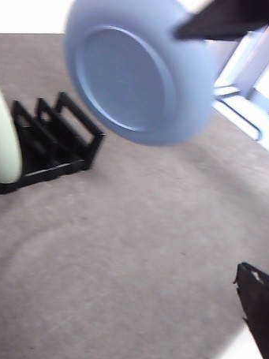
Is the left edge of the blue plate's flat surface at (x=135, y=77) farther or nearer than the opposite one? Farther.
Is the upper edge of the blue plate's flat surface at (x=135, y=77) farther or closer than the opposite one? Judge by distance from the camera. Closer.
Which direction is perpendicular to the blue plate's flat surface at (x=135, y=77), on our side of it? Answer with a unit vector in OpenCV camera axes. [-0.59, 0.62, -0.51]
